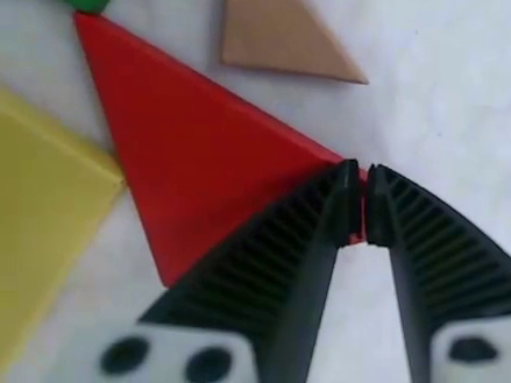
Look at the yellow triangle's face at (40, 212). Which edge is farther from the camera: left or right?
Left.

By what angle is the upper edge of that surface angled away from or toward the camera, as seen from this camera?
Toward by 21°.

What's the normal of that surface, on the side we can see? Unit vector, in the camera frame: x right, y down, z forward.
(-0.18, 0.30, -0.93)

